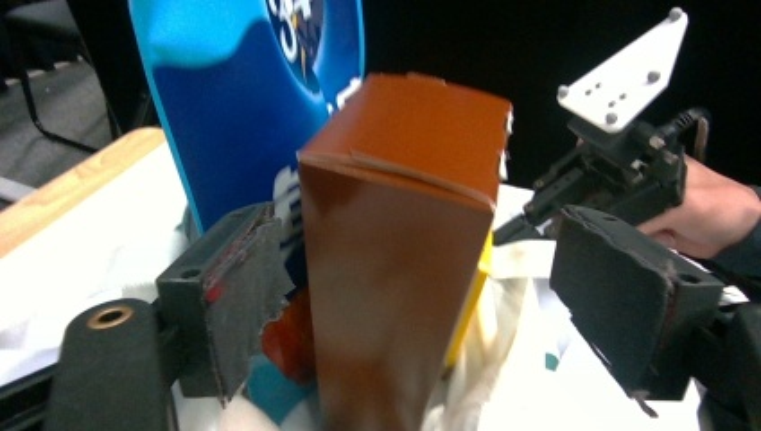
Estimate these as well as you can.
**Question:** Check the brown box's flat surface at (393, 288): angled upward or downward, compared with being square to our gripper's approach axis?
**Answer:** downward

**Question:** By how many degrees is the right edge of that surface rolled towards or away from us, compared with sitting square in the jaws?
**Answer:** towards us by 16°

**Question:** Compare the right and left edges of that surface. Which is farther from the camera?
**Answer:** the left edge

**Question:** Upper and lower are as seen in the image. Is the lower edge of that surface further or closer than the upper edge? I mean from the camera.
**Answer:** further

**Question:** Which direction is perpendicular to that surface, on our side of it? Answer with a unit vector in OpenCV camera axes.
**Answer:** x=-0.27, y=0.61, z=-0.75

